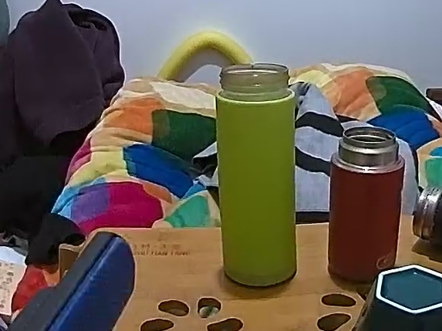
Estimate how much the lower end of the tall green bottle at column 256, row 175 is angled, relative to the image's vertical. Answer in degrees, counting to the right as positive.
1
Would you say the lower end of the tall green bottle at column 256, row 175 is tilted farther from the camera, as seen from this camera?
Yes.
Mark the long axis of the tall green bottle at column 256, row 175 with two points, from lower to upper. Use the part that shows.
column 259, row 286 and column 256, row 63
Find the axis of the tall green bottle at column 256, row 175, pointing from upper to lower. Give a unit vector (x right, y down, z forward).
x=0.03, y=0.93, z=0.37
